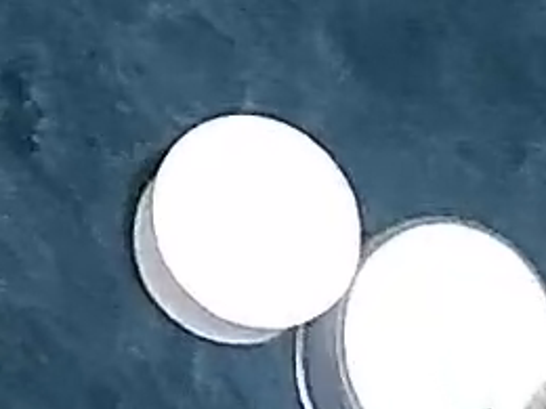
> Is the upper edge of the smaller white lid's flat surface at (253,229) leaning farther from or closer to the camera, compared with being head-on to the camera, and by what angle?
farther by 20 deg
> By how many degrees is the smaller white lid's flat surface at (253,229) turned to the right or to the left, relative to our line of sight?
right by 22 deg
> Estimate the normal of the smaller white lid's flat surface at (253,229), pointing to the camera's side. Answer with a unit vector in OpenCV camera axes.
[0.37, -0.34, -0.87]
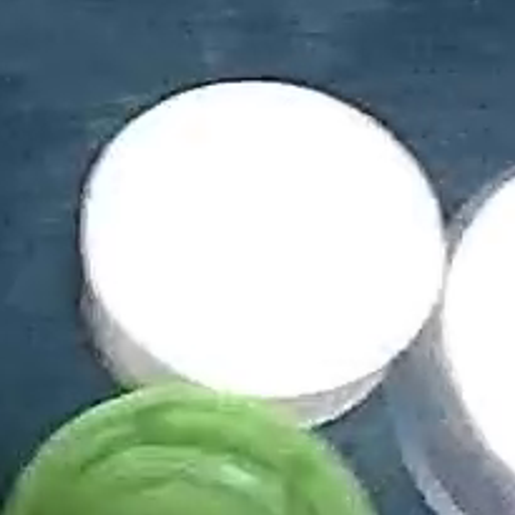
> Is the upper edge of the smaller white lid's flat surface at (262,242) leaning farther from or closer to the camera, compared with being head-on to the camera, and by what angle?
farther by 26 deg
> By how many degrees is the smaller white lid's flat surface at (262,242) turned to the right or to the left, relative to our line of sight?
right by 11 deg
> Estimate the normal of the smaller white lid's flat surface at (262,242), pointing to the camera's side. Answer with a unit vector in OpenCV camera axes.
[0.17, -0.42, -0.89]
